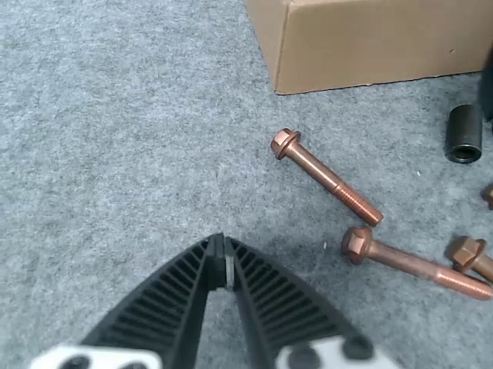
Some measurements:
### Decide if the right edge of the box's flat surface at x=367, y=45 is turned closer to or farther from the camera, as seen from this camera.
Farther from the camera

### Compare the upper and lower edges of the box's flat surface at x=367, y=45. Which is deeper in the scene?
The lower edge

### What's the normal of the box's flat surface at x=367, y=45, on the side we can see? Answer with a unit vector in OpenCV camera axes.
[0.16, 0.87, -0.46]

